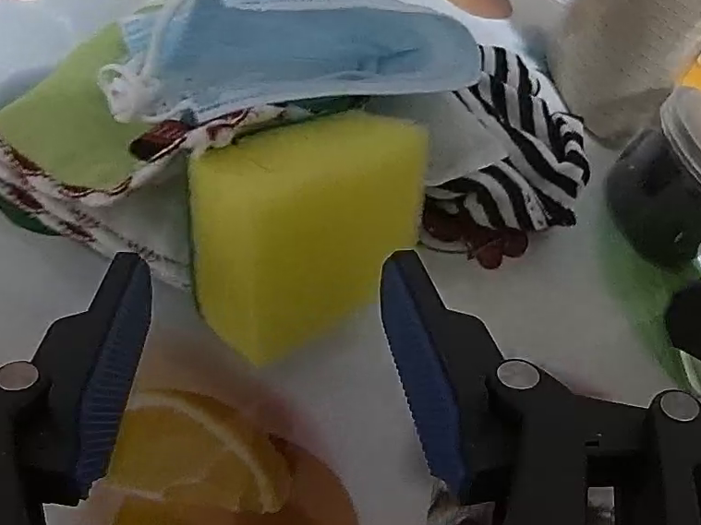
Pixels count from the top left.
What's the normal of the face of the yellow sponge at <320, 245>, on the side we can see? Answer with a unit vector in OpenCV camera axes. x=0.70, y=0.37, z=-0.61
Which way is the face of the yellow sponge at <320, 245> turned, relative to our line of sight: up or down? down
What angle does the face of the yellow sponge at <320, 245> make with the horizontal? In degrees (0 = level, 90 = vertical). 55 degrees
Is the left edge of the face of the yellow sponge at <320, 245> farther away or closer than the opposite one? closer
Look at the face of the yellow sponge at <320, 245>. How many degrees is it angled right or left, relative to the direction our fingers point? 36 degrees right
